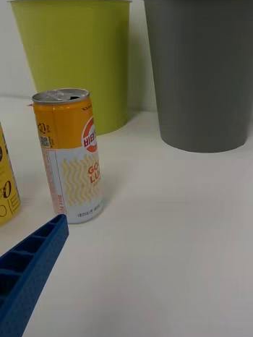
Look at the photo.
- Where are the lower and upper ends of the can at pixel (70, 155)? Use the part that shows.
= (82, 221) and (57, 88)
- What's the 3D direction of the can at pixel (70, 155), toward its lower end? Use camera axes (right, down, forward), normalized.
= (0.09, 0.87, 0.48)
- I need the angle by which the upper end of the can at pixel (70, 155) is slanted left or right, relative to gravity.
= 1° left
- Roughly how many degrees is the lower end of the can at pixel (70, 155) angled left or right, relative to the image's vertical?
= 11° right
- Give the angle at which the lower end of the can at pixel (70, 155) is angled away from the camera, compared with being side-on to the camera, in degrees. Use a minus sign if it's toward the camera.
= 26
